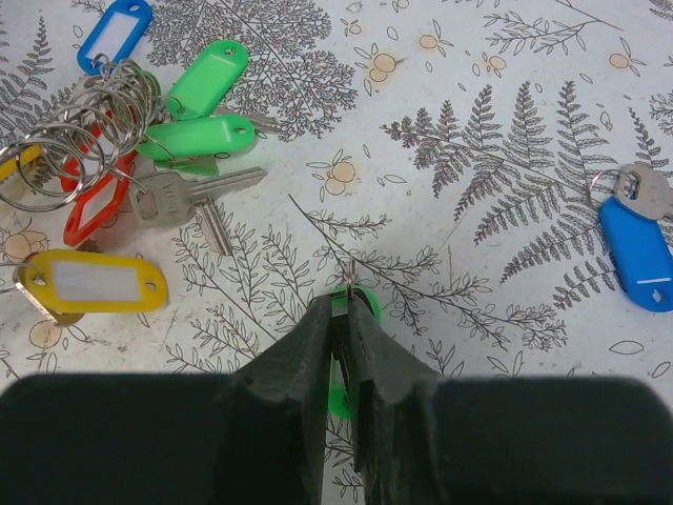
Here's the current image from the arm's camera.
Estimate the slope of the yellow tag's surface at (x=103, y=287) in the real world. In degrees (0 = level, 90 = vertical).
58 deg
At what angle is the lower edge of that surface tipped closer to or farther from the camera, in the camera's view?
closer by 26 deg
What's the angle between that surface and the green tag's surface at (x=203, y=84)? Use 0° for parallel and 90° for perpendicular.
56 deg
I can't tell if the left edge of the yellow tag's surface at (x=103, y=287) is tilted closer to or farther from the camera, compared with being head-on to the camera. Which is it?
closer
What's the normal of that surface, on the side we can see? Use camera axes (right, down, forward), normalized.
x=0.78, y=-0.43, z=-0.44
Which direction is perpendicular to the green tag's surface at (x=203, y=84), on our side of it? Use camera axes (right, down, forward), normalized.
x=0.00, y=-0.32, z=-0.95
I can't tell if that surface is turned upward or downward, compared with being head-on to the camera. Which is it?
up
